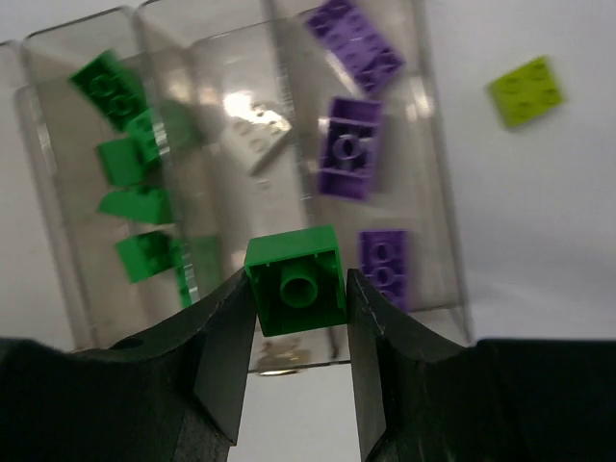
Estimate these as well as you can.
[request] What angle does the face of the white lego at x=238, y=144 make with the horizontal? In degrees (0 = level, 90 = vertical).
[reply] 2°.
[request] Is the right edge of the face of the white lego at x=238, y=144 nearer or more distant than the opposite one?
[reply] Nearer.
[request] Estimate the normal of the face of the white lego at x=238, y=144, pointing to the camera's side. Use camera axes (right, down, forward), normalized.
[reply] x=-0.19, y=0.17, z=-0.97
